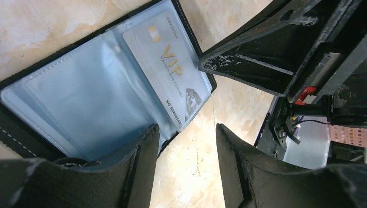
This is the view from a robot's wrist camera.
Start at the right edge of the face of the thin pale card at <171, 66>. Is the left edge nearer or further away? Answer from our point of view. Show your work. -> Normal (right, down, forward): (0.71, -0.02, -0.70)
Result: Nearer
